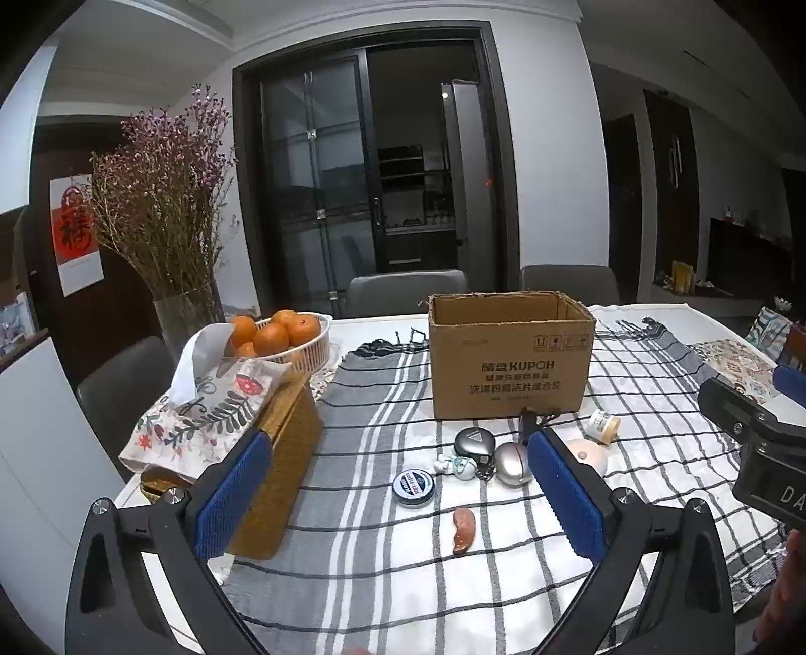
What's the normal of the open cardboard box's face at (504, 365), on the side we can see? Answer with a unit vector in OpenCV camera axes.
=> [-0.20, 0.38, -0.90]
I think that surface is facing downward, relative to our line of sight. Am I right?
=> Yes.
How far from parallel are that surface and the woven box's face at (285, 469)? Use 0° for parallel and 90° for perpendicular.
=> 81 degrees.
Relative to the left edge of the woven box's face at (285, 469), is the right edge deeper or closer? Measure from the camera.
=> Deeper.
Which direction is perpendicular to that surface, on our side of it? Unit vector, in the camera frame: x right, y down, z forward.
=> [0.99, -0.08, -0.08]
